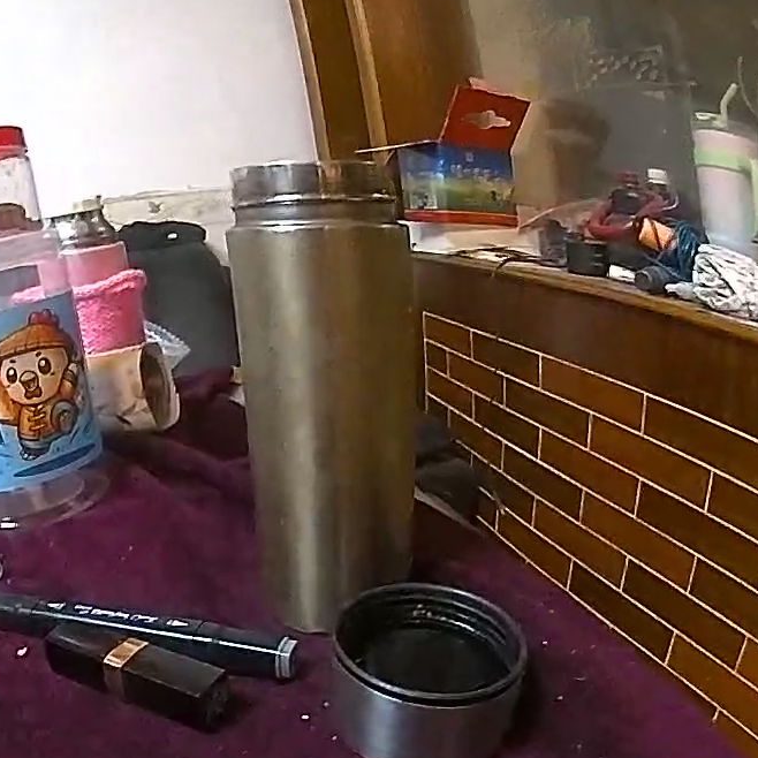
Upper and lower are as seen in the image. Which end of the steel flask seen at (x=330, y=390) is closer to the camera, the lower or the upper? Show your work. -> Ends: upper (x=309, y=150); lower (x=333, y=635)
Axis, lower to upper (right, down, forward): (0.00, -0.98, -0.21)
Result: the upper end
